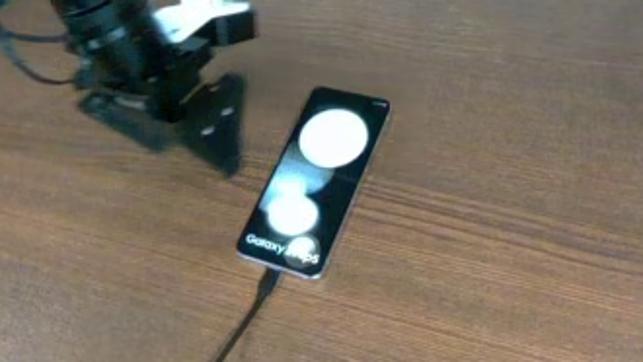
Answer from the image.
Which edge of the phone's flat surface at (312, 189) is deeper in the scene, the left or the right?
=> The left edge.
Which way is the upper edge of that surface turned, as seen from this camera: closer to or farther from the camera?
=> Farther from the camera.
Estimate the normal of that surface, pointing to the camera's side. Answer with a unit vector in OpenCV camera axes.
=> x=-0.16, y=-0.51, z=-0.84
